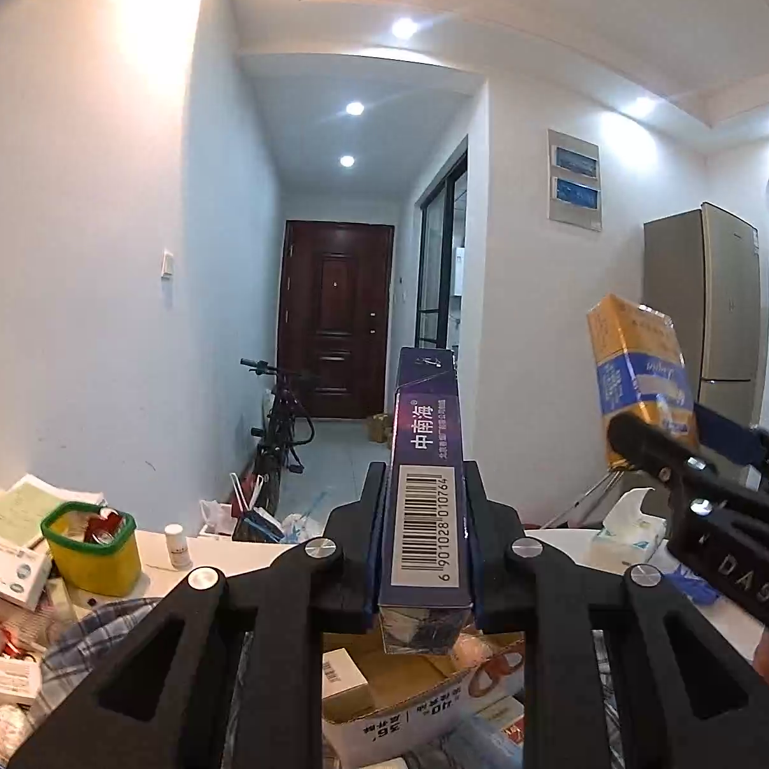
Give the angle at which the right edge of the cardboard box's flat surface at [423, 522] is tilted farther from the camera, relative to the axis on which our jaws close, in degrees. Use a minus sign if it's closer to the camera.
0
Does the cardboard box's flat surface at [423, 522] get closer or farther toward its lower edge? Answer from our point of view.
Closer
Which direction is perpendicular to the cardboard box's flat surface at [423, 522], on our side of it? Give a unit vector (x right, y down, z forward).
[-0.05, -0.80, -0.60]
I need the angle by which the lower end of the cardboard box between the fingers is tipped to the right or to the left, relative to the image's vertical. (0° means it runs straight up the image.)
Left by 1 degree
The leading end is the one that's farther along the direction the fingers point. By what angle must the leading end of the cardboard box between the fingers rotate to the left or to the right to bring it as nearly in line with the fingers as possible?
Turn it left by 2 degrees
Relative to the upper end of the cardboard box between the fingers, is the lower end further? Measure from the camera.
No
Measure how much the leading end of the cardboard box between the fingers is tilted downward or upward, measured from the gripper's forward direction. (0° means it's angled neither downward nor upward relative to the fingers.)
Up by 21 degrees
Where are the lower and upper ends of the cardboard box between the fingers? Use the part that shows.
[424, 653] and [428, 347]
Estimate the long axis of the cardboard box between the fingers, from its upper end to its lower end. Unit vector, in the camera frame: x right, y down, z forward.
[-0.10, 0.62, -0.78]
